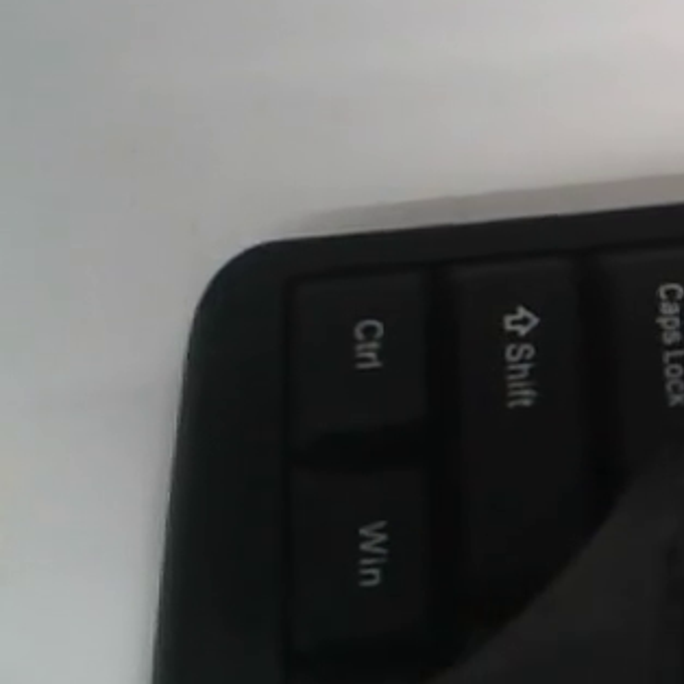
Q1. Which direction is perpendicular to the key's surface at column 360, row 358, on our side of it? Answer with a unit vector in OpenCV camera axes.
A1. (-0.42, -0.23, -0.88)

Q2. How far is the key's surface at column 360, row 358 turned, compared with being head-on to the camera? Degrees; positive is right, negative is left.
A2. -25

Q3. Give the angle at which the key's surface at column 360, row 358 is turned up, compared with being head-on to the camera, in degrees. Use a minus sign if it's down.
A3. 14

